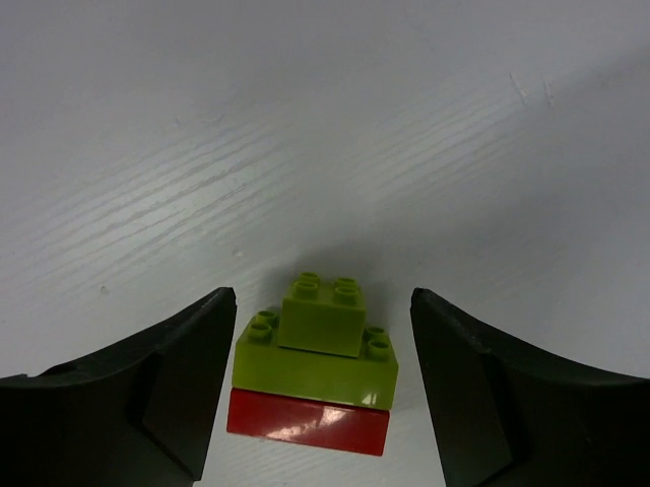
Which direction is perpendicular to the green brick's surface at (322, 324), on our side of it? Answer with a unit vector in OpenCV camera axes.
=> [-0.03, 0.10, -0.99]
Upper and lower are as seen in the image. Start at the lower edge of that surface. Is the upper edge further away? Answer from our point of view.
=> no
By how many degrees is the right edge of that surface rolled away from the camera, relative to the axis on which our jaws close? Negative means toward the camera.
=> -1
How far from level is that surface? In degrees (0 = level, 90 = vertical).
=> 2 degrees
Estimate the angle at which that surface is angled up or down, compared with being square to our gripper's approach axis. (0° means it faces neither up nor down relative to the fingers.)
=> up by 43 degrees
